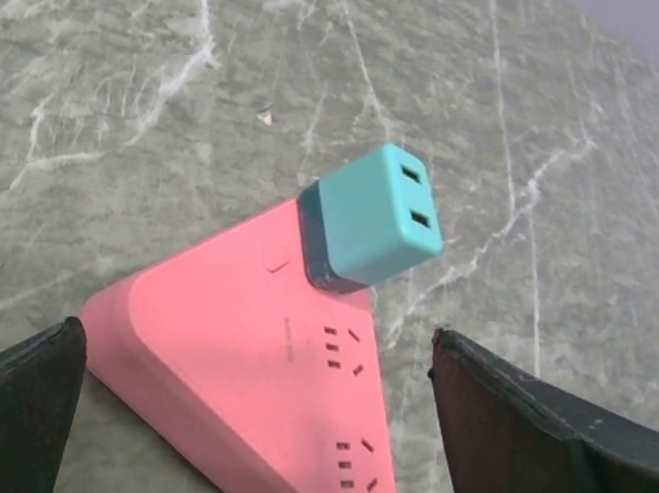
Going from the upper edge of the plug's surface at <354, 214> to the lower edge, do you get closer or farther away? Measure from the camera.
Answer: Closer.
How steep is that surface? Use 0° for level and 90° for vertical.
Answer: 78 degrees.
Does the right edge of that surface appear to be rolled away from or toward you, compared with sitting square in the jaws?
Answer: Toward.
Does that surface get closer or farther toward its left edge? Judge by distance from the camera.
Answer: Farther.
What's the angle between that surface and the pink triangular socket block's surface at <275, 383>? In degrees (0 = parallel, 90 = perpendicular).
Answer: 87 degrees.
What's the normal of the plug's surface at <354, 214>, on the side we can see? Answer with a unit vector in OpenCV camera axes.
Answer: [-0.63, -0.22, -0.74]
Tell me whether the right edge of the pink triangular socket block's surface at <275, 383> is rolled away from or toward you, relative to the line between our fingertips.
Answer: Away.
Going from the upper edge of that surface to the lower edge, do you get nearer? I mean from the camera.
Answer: Yep.
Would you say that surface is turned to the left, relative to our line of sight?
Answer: Nope.
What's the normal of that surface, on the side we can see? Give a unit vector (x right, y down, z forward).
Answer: [0.74, -0.35, -0.58]
